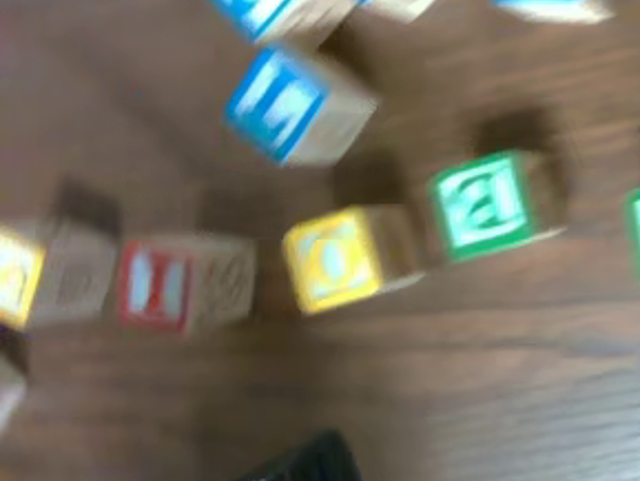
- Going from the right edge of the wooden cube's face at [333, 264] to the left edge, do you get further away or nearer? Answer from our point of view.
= Further away
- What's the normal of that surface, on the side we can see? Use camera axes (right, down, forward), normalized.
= (-0.60, 0.09, -0.80)
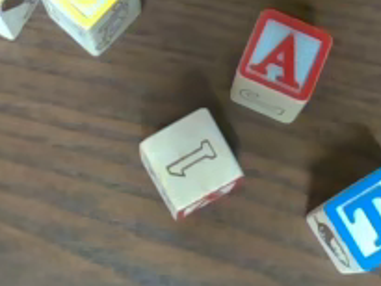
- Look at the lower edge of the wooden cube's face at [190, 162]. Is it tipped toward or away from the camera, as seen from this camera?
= Toward
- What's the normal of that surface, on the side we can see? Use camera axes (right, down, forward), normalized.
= (0.00, -0.22, -0.97)
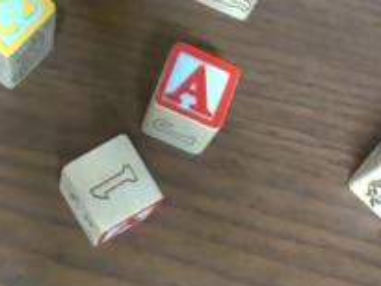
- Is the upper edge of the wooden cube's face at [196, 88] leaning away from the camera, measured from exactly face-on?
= Yes
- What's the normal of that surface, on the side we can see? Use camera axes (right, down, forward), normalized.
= (0.23, -0.34, -0.91)
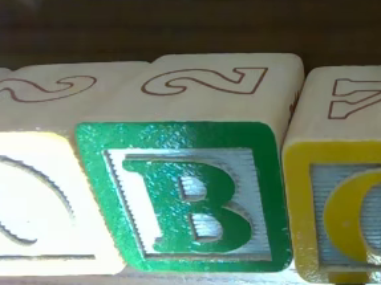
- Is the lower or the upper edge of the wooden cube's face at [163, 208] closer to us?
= Upper
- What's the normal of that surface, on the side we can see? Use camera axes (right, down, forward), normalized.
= (-0.34, 0.47, -0.81)
